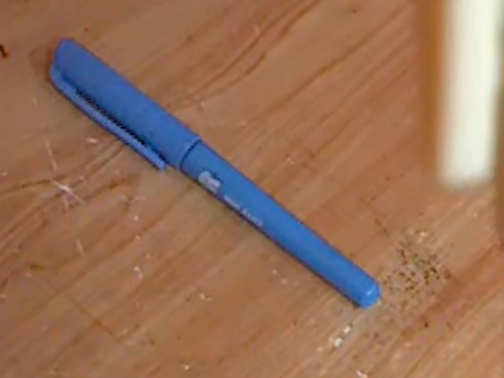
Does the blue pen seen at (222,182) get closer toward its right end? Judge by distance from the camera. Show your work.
Ends: right (377,299); left (52,53)
Axis, left to right (right, down, forward): x=0.79, y=0.57, z=-0.21
Result: yes
